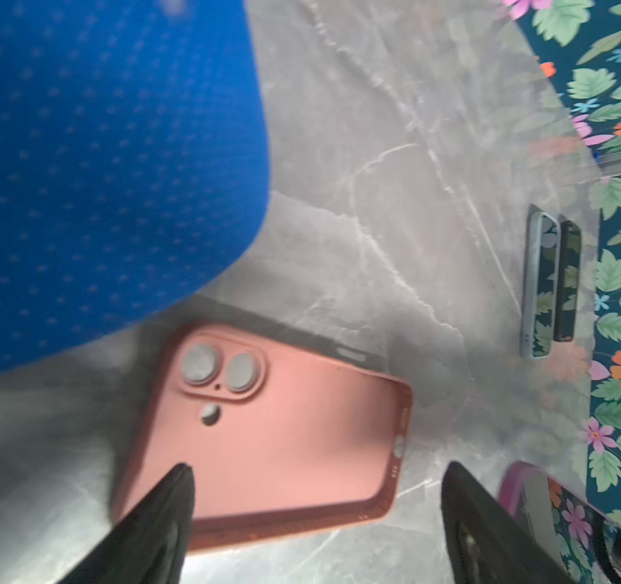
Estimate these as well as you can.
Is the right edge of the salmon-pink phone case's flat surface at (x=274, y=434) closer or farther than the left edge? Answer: Farther.
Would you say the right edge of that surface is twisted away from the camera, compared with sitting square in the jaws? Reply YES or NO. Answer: YES
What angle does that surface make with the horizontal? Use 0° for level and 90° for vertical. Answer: 1 degree.
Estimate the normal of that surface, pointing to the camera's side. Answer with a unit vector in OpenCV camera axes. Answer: (0.62, 0.04, -0.78)
